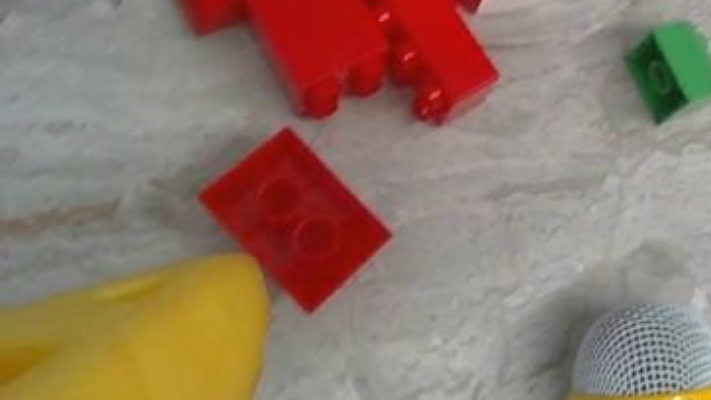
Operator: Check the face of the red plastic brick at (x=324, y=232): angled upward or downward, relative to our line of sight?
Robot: up
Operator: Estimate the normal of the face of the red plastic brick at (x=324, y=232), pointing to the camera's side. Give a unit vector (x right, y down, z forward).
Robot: (-0.05, -0.18, -0.98)
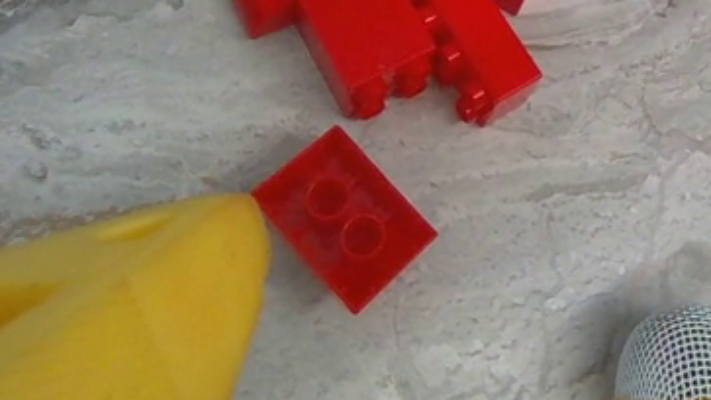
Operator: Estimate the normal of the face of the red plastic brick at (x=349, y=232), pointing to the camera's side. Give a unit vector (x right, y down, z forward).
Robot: (-0.07, -0.22, -0.97)
